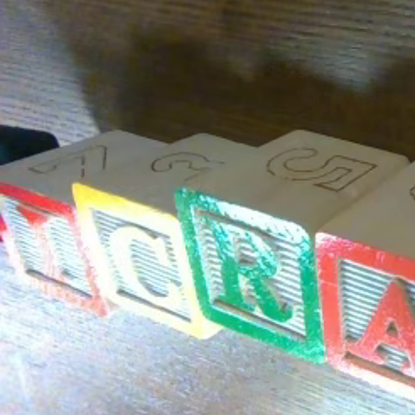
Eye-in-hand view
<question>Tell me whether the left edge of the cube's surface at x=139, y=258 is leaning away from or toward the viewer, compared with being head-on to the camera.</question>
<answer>Away.</answer>
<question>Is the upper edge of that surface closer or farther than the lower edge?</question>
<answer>Closer.</answer>
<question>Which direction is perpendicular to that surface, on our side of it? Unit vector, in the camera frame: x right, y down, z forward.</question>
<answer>x=-0.72, y=0.44, z=-0.53</answer>
